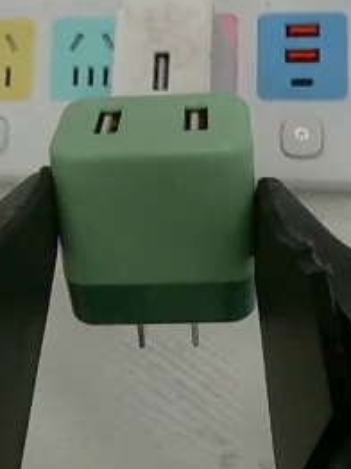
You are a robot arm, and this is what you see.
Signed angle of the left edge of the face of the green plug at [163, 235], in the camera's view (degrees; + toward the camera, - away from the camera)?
-3

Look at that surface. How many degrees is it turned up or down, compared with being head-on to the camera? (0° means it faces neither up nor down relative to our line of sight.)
35 degrees down

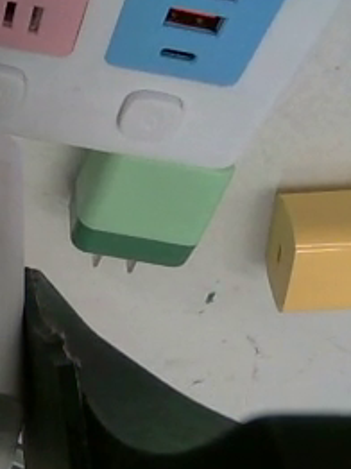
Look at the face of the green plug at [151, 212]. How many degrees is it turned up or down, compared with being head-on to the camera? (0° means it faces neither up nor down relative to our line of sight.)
43 degrees down

